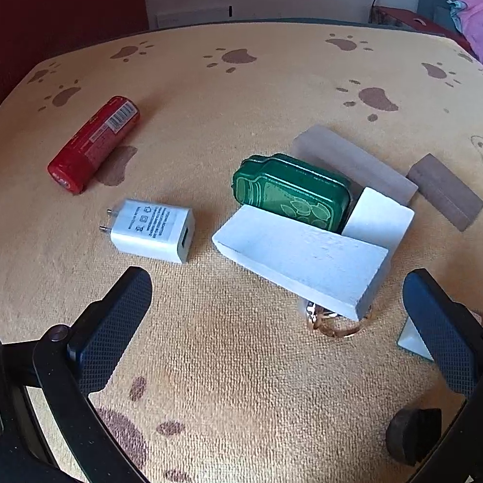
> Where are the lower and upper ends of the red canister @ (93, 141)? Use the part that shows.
(59, 184) and (131, 101)
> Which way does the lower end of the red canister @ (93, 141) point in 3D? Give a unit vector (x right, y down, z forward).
(-0.33, 0.83, -0.44)
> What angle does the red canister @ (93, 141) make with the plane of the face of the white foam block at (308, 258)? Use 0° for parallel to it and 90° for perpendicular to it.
7 degrees.
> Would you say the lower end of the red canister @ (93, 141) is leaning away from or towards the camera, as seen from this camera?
Towards.
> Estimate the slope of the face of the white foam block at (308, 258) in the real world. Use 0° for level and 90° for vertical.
23 degrees.
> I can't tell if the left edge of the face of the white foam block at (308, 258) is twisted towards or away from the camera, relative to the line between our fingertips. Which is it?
Away.
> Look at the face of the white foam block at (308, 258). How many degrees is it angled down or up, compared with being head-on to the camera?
Up by 38 degrees.
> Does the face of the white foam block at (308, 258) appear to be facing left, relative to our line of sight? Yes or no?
Yes.
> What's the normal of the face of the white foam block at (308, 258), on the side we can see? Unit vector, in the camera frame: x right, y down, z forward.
(-0.38, -0.65, -0.66)
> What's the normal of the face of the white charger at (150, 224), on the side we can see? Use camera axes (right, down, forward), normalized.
(-0.05, -0.46, -0.89)
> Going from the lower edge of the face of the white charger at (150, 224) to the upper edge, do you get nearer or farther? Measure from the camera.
Farther.
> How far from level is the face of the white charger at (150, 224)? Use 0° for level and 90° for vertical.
3 degrees.
